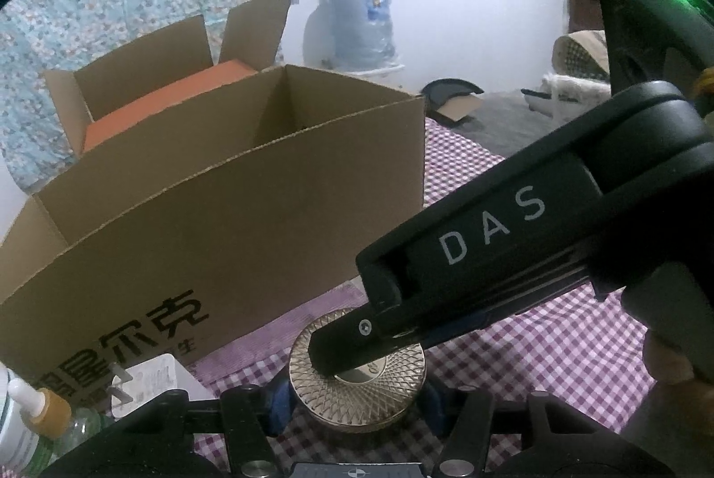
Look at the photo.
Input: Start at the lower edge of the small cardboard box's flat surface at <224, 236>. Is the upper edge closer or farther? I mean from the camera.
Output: closer
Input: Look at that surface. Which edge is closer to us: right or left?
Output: left
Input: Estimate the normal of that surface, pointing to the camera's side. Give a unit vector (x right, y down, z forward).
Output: [0.52, 0.52, -0.68]
